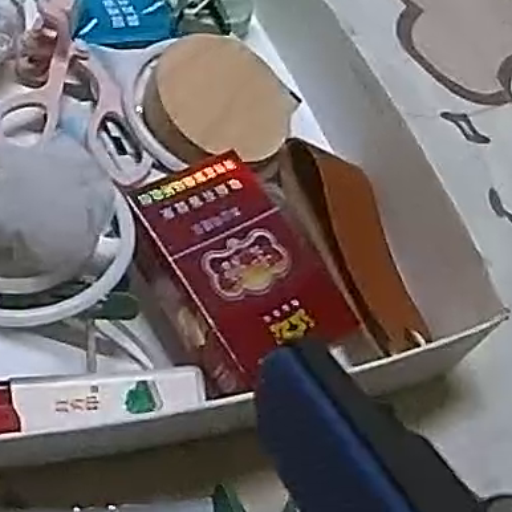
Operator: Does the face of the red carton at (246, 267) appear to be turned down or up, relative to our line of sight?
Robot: Up.
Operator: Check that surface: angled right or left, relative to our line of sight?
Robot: Right.
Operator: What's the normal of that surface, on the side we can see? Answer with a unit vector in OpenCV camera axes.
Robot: (0.35, -0.51, -0.78)
